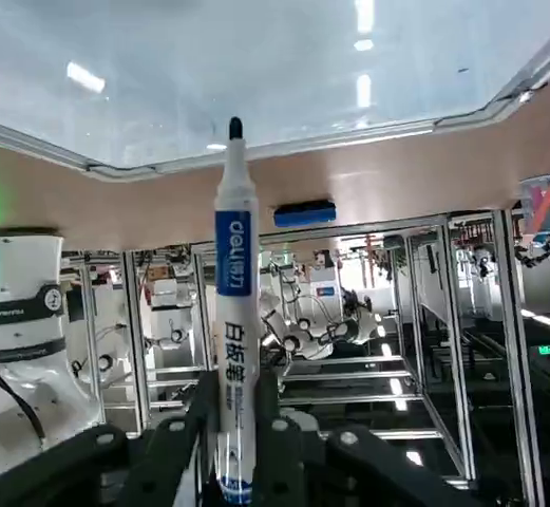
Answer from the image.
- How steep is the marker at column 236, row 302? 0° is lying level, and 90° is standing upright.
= 79°.
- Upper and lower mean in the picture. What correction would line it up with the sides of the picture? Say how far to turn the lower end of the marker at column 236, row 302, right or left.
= Turn it 1° left.
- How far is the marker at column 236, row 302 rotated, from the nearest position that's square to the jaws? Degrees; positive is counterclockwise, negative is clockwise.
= 0
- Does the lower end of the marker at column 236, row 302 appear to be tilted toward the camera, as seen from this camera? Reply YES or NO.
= NO
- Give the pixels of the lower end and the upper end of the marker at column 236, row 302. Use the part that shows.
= column 238, row 504 and column 234, row 117
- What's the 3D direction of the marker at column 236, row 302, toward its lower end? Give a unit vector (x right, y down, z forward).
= x=-0.01, y=0.99, z=0.15
